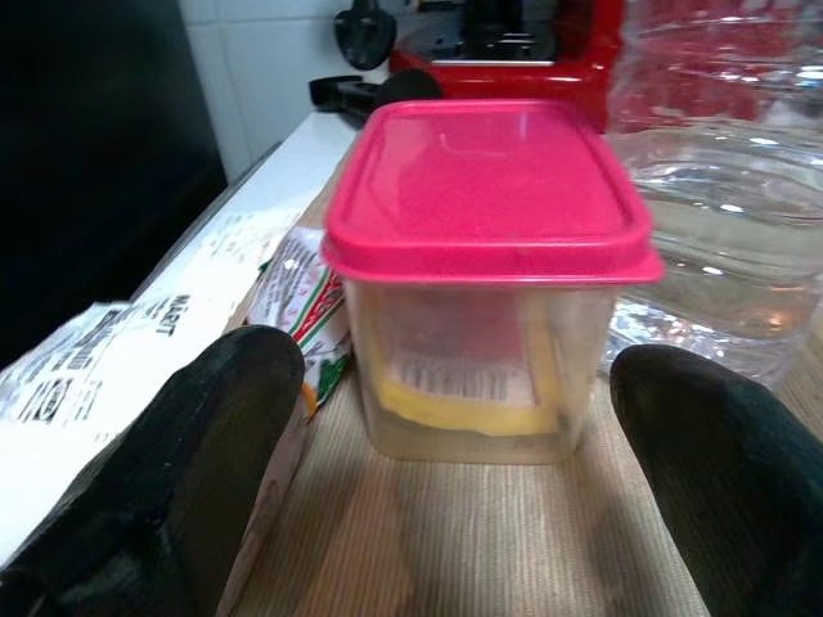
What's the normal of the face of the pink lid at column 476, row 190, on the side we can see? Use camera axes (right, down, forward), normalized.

[-0.07, -0.78, -0.62]

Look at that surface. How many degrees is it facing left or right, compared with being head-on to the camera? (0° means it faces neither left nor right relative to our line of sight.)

1 degree left.

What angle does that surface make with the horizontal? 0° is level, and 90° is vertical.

5 degrees.

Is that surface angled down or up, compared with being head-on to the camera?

Up.

